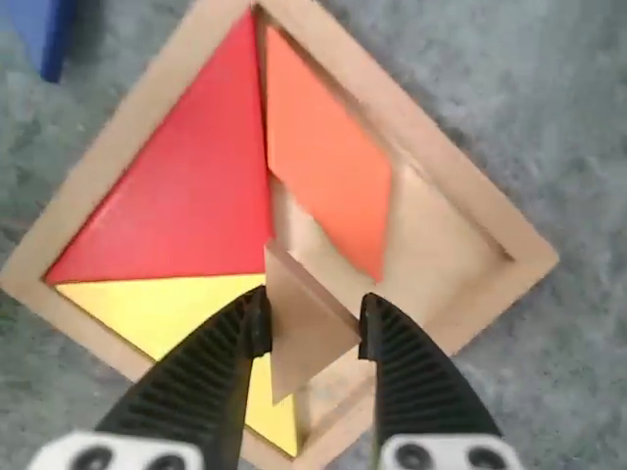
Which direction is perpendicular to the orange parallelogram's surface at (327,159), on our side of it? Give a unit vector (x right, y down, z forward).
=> [-0.01, 0.33, -0.94]
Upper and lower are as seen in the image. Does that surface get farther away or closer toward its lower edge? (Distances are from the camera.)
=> farther away
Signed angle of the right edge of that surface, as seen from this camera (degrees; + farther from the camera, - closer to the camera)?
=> 1
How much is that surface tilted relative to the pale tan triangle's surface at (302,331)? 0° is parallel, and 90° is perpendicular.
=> 16°
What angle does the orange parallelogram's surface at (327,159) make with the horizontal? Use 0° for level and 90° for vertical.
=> 2°
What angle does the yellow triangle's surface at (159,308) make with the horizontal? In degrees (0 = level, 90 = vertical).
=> 0°
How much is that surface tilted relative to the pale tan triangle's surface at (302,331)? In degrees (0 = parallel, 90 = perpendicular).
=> 17°
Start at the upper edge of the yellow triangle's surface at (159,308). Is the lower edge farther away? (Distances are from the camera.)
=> yes
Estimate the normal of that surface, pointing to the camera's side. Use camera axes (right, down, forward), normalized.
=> [0.02, 0.30, -0.95]
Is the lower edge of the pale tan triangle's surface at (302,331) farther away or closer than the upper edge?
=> farther away
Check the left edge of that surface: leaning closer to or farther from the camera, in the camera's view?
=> farther from the camera
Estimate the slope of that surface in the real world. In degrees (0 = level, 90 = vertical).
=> 17°
